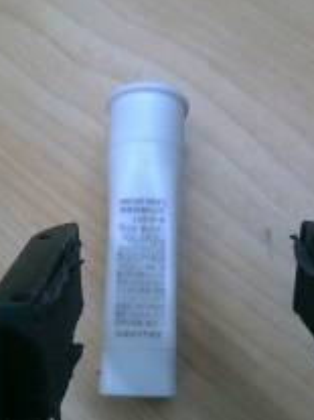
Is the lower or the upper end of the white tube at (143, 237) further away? The upper end.
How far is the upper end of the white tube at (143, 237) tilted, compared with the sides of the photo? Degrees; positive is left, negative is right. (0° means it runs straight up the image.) -1
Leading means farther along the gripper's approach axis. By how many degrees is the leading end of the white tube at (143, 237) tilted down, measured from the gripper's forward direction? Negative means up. -57
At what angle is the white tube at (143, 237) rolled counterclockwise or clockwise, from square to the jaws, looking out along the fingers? Clockwise by 1°.
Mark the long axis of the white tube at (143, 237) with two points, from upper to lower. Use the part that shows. (147, 82) and (139, 396)
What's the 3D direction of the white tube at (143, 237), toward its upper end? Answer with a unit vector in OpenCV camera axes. [0.02, -0.96, 0.28]
